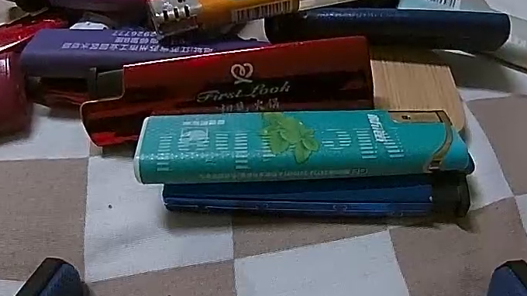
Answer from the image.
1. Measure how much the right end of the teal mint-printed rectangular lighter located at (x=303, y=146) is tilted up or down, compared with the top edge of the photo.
Up by 1°
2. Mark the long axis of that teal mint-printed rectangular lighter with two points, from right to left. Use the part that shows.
(x=471, y=141) and (x=134, y=149)
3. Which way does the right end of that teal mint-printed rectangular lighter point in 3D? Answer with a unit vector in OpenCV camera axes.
(1.00, -0.02, 0.02)
